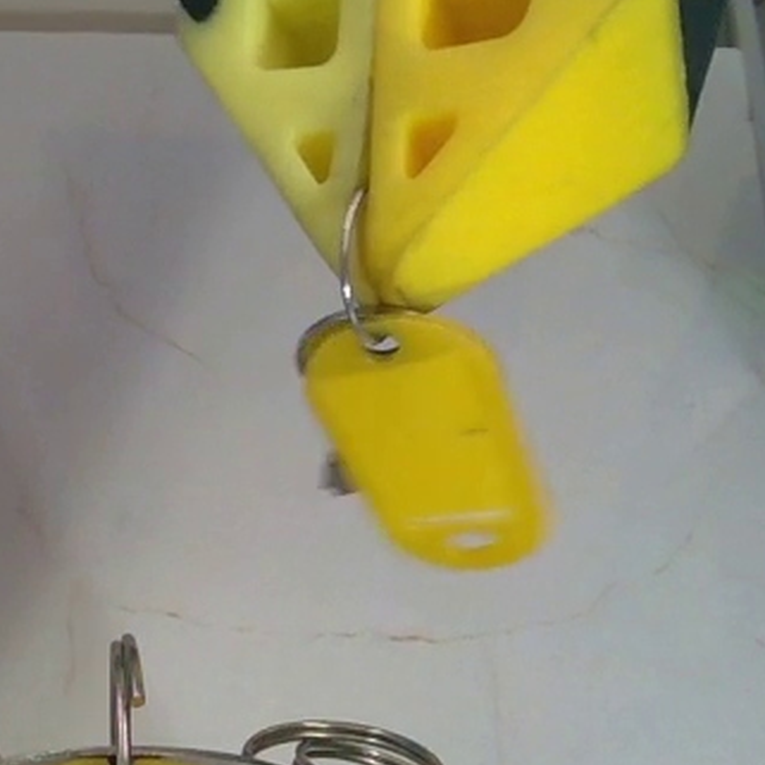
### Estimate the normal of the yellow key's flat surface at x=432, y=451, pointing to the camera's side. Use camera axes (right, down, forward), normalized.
x=-0.15, y=0.25, z=-0.96

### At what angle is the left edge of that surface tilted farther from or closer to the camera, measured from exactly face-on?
farther by 7 degrees

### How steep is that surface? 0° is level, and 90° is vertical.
63 degrees

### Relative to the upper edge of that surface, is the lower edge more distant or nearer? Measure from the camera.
more distant

